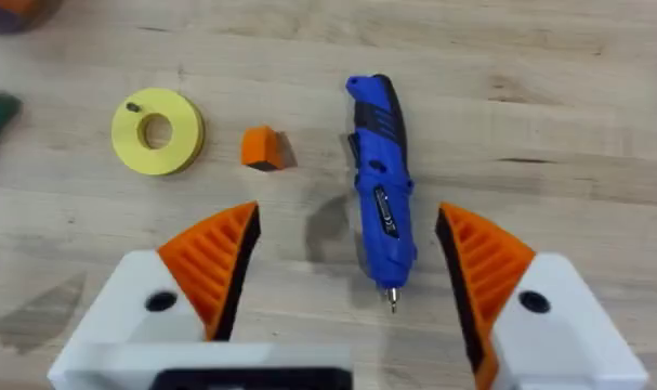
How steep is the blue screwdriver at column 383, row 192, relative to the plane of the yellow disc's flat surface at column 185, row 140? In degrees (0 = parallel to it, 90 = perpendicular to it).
2 degrees
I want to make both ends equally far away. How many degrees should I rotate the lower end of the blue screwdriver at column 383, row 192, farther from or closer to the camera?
Turn it 3 degrees farther from the camera
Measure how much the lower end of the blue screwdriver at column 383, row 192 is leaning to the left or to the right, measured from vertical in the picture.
4 degrees to the right
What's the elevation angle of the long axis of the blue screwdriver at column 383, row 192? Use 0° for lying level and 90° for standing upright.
2 degrees
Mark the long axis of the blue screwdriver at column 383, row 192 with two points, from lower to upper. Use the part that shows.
column 393, row 312 and column 374, row 73
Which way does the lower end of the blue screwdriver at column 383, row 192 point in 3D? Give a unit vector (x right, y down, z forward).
[0.07, 1.00, -0.05]
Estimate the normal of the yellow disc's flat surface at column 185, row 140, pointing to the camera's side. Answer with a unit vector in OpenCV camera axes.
[-0.05, -0.01, -1.00]
